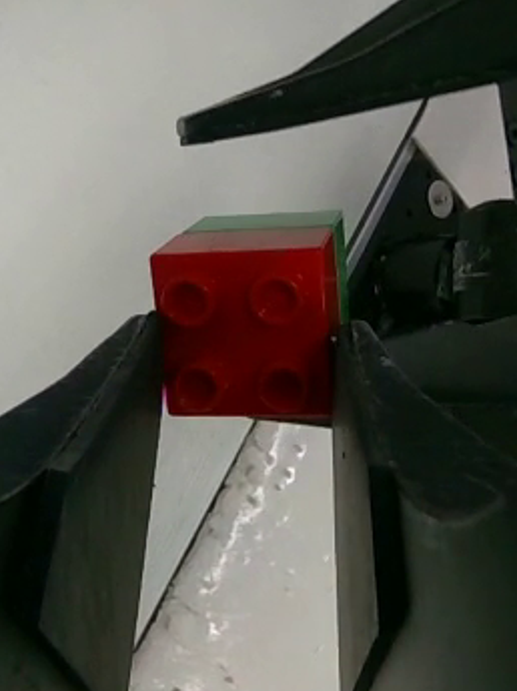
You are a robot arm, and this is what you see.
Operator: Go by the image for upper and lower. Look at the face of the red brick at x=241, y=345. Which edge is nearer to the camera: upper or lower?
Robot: the upper edge
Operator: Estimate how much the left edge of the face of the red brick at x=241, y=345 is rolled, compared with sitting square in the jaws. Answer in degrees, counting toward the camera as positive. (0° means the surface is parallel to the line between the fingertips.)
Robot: -7
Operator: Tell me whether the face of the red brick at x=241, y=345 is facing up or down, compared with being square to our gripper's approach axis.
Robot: up
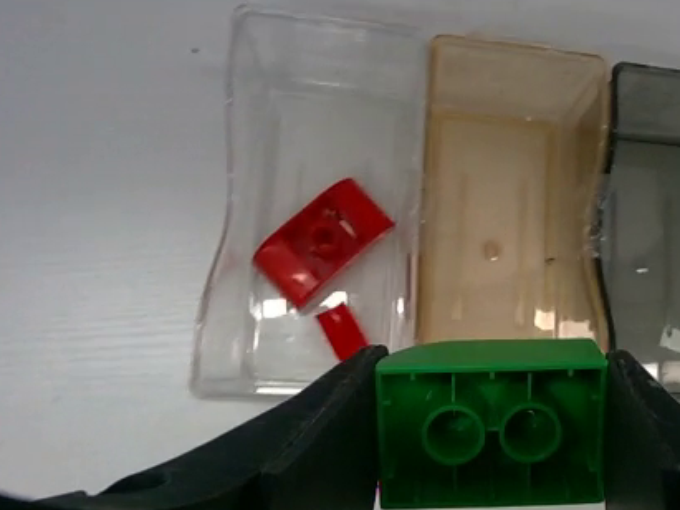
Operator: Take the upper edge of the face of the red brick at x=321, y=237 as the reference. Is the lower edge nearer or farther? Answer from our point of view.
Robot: nearer
